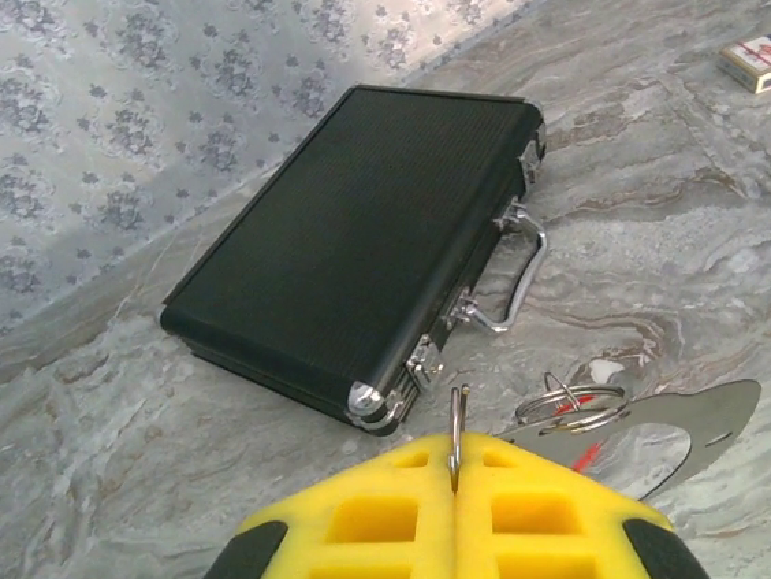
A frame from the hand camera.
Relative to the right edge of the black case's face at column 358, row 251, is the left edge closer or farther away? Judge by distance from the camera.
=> Farther away.
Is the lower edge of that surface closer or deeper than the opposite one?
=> Closer.
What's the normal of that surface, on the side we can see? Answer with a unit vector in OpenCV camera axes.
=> [-0.31, -0.57, -0.76]
